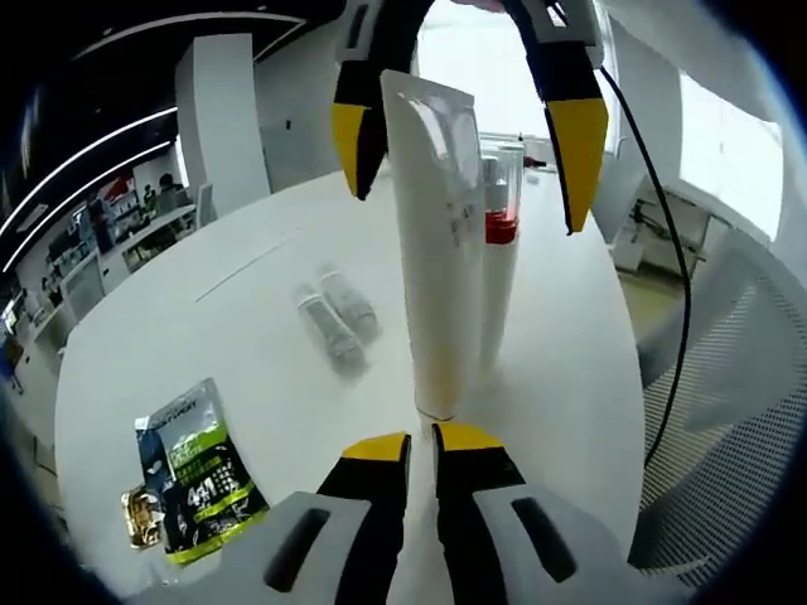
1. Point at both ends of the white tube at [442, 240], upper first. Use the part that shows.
[427, 66] and [446, 419]
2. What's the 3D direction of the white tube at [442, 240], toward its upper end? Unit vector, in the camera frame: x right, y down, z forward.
x=-0.11, y=-0.82, z=-0.56
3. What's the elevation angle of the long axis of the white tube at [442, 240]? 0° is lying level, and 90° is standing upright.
87°
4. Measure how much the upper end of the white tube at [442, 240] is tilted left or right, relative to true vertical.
Left by 3°
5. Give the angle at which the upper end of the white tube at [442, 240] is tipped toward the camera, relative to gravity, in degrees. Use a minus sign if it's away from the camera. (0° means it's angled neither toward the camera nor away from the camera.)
-2
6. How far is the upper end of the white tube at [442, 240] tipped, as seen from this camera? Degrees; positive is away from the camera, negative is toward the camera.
-35
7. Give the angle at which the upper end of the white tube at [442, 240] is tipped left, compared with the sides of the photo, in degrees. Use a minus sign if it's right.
3
